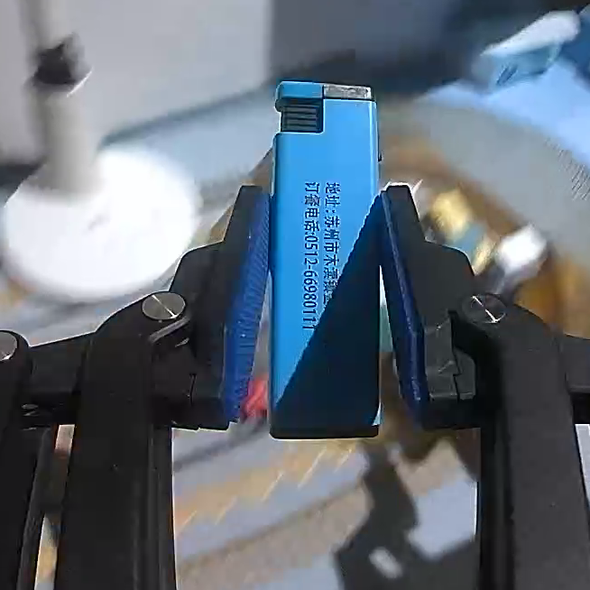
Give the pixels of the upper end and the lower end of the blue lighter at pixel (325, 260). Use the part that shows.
(324, 81) and (326, 437)
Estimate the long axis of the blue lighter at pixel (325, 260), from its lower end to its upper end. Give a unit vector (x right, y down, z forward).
x=0.01, y=-0.99, z=0.10
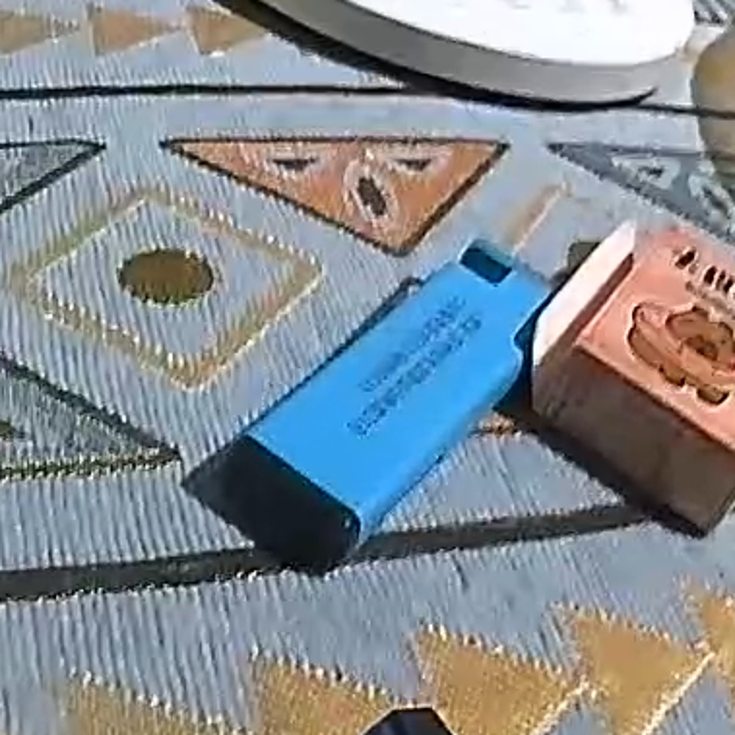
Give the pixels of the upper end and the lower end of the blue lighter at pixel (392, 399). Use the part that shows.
(524, 253) and (256, 542)
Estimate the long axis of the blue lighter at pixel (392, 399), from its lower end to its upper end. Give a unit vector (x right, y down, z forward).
x=0.50, y=-0.49, z=0.71
